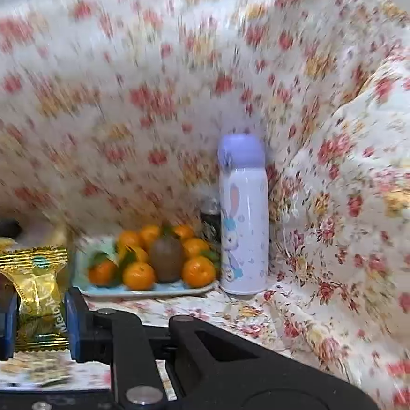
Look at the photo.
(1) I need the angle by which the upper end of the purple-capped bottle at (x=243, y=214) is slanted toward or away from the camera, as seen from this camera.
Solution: toward the camera by 6°
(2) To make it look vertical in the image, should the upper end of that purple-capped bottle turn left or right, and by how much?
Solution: turn it right by 1°
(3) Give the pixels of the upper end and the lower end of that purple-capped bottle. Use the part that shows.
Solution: (x=238, y=133) and (x=240, y=294)
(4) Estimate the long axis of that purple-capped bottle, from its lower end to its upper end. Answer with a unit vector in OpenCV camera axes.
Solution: x=-0.04, y=-1.00, z=-0.07
